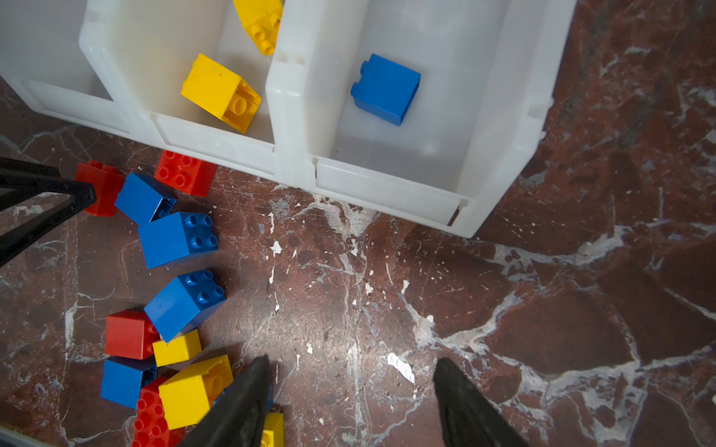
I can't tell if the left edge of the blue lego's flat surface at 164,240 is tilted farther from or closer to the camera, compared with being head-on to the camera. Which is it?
farther

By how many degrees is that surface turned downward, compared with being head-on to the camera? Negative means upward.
4

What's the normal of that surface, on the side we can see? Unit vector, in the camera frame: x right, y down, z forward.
[-0.12, -0.01, -0.99]

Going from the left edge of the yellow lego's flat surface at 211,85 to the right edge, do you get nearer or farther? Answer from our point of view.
nearer

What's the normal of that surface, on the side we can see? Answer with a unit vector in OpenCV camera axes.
[-0.12, -0.01, -0.99]

